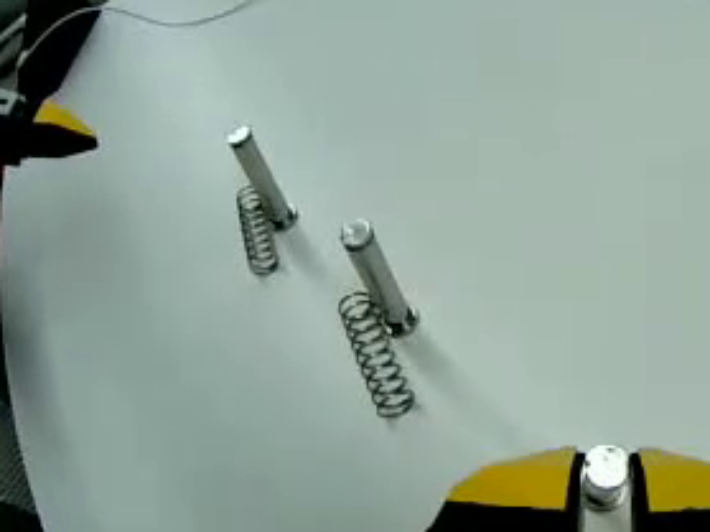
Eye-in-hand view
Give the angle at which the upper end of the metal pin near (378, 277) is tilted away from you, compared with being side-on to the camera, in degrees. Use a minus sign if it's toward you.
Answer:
-53
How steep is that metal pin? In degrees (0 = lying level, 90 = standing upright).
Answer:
89 degrees
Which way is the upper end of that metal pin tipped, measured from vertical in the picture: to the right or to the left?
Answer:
left
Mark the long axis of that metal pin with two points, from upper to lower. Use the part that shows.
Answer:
(350, 222) and (408, 332)
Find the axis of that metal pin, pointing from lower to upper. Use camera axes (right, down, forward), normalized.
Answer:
[-0.32, -0.57, -0.76]
